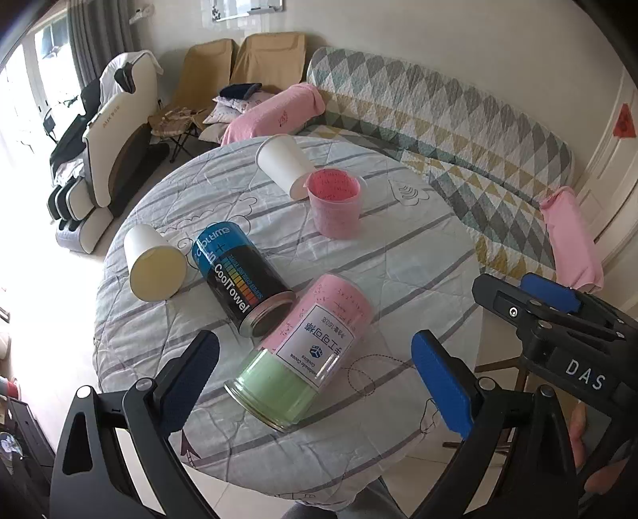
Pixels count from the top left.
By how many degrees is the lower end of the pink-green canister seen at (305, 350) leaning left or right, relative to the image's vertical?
left by 35 deg

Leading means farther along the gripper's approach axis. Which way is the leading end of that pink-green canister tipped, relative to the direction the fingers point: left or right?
right

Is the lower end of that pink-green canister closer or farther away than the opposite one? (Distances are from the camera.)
closer

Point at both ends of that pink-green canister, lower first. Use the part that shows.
(256, 416) and (351, 282)

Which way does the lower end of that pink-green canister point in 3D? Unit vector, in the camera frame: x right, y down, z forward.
(-0.54, 0.70, -0.46)

